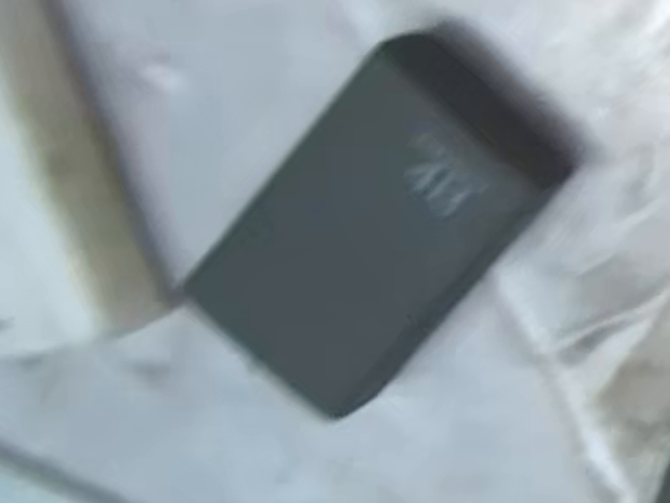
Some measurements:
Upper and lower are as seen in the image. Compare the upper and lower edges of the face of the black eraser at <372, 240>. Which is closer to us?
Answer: the upper edge
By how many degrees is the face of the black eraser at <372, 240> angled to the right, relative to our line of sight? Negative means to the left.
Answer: -39
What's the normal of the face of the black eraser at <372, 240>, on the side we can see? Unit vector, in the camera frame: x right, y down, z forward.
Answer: (-0.61, 0.31, -0.73)
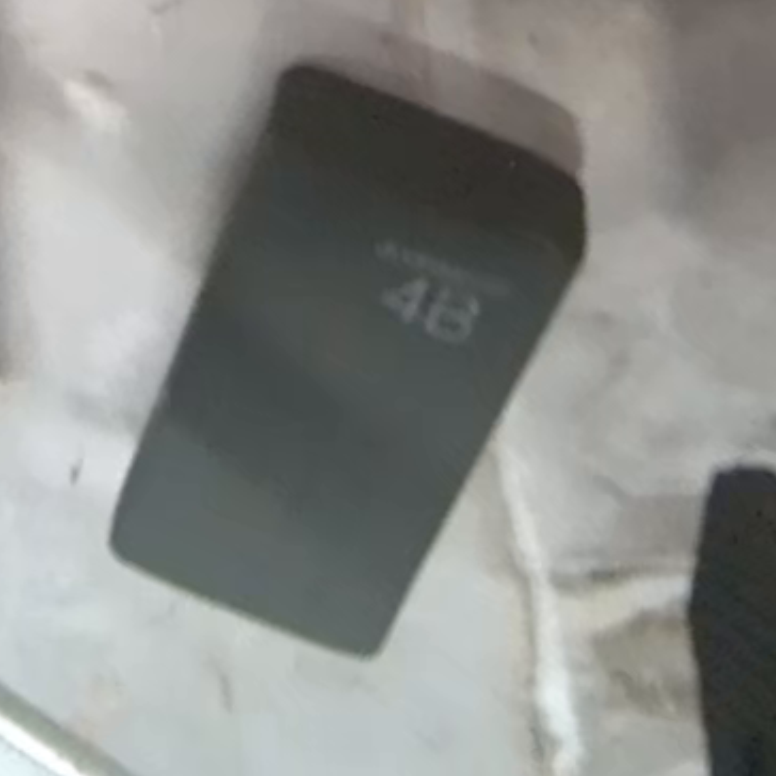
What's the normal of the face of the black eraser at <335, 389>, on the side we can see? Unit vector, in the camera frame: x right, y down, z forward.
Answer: (-0.10, 0.70, -0.71)
